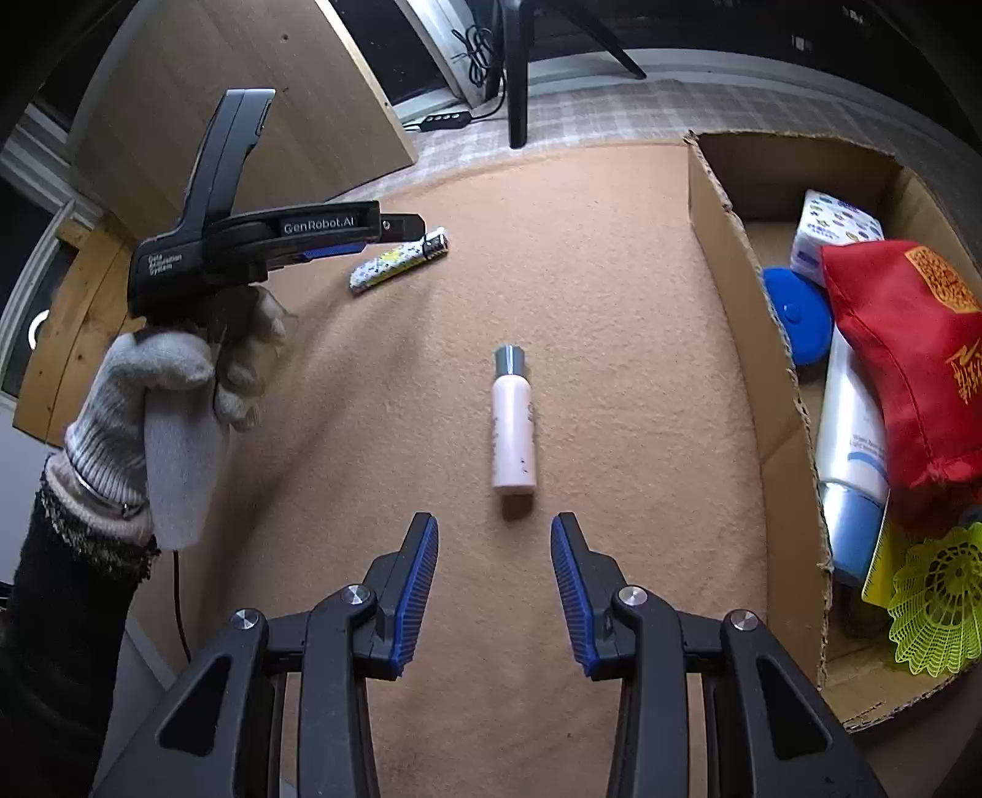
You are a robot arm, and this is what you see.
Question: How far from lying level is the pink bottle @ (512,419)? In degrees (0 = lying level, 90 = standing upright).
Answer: 7°

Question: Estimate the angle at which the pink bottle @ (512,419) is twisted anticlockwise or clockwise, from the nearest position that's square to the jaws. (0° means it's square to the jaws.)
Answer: 0°

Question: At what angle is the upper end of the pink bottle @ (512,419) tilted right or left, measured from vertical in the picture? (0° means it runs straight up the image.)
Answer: 2° left

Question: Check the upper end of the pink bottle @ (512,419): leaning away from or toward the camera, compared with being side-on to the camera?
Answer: away

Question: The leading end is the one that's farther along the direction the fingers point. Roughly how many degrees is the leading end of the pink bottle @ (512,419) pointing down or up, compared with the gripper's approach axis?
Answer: 49° up

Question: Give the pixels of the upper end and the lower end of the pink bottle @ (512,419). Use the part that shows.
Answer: (510,345) and (514,493)

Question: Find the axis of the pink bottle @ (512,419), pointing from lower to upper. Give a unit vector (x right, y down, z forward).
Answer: (0.00, -0.87, 0.49)

